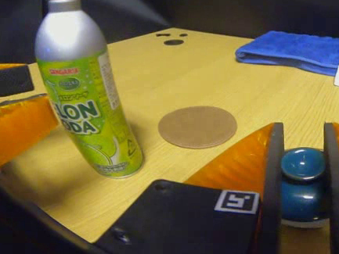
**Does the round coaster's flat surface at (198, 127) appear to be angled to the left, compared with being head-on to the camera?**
yep

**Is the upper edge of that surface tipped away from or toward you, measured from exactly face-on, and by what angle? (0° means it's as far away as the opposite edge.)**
54 degrees away from me

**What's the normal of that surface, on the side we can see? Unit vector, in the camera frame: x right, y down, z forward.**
[-0.17, -0.80, -0.57]

